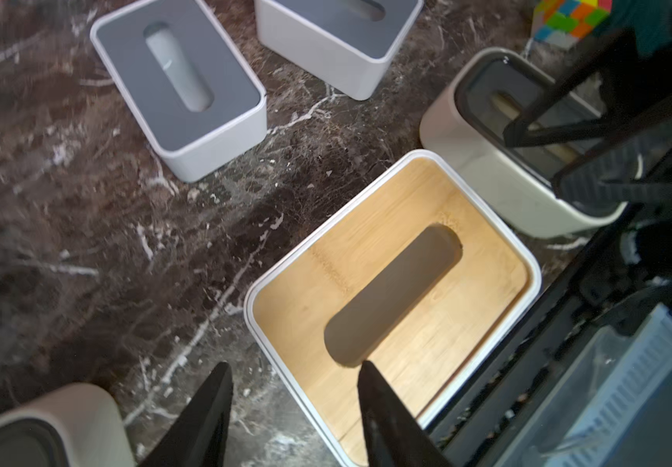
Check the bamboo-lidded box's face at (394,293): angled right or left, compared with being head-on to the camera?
right

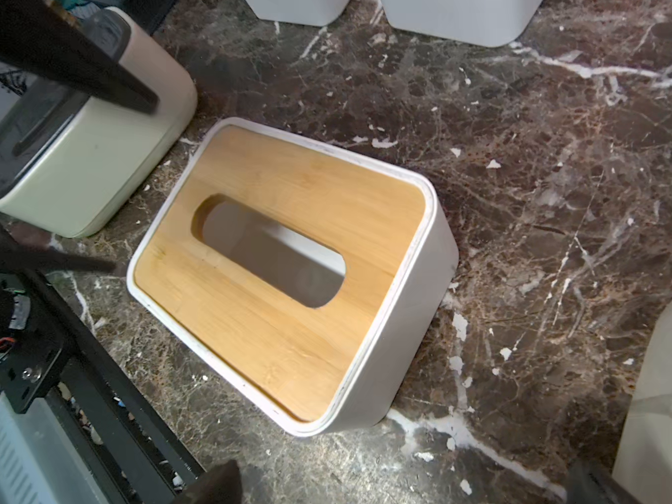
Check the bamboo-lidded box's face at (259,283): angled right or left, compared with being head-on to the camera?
left

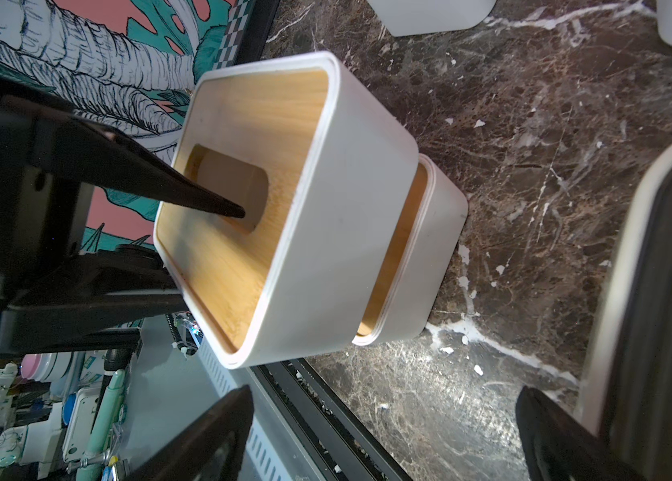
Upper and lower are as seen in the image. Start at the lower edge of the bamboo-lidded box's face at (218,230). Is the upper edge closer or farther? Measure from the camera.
farther

